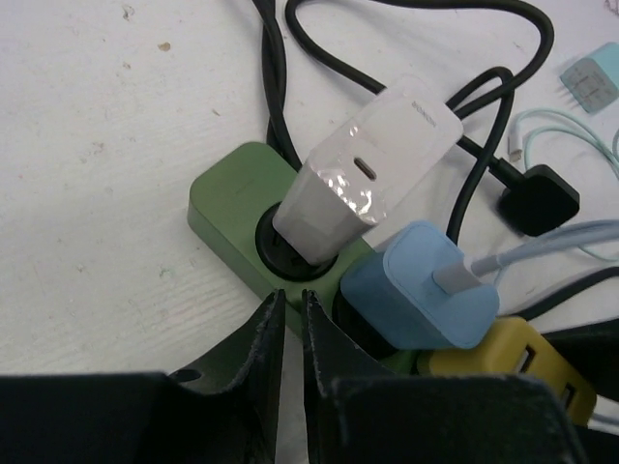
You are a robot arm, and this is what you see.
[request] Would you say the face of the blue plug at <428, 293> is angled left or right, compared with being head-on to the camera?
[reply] Right.
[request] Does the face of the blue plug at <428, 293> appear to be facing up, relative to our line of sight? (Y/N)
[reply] Y
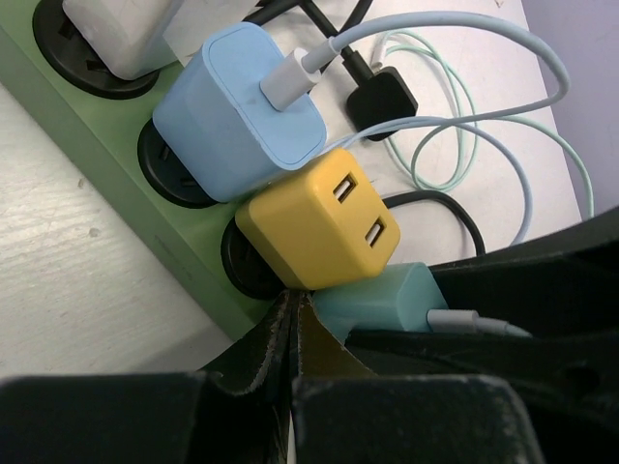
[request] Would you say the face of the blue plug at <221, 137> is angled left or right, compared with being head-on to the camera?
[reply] Left.
